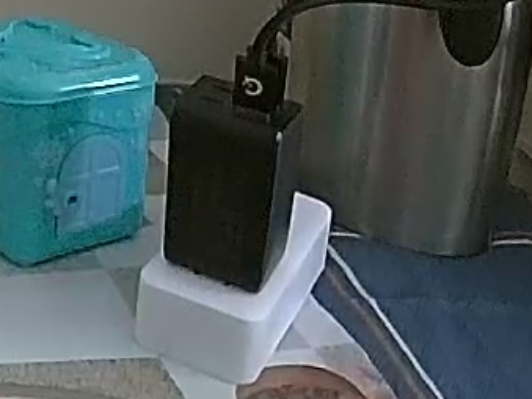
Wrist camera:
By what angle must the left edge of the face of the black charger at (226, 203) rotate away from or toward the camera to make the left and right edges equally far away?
Turn it 18° toward the camera

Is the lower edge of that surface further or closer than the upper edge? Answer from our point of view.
Further

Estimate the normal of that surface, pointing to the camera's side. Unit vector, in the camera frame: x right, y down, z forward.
x=-0.25, y=0.40, z=-0.88

